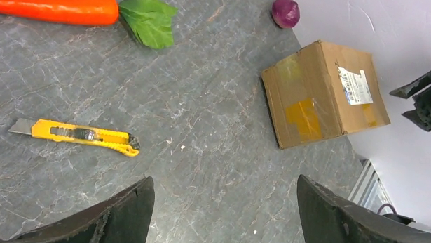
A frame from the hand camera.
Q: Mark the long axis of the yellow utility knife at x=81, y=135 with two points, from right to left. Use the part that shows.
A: x=140, y=144 and x=10, y=124
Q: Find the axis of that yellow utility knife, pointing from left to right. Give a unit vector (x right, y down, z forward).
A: (0.82, 0.20, 0.54)
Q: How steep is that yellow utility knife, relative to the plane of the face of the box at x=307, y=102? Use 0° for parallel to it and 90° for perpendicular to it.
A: 74 deg
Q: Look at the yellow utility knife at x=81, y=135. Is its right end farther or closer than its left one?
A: Farther
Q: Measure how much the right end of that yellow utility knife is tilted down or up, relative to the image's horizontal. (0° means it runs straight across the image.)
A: 9 deg down
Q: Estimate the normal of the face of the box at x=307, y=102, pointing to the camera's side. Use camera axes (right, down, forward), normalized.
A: (-0.79, 0.07, -0.61)
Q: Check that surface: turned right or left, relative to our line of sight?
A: Left
